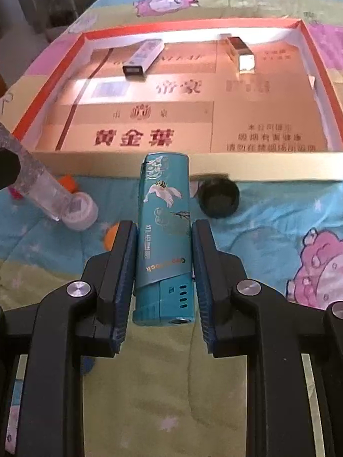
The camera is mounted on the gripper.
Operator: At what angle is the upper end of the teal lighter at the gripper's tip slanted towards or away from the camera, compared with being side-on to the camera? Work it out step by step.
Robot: Ends: upper (166, 152); lower (164, 325)
Axis, lower to upper (right, down, forward): x=0.00, y=-0.90, z=0.43
Result: Away by 25°.
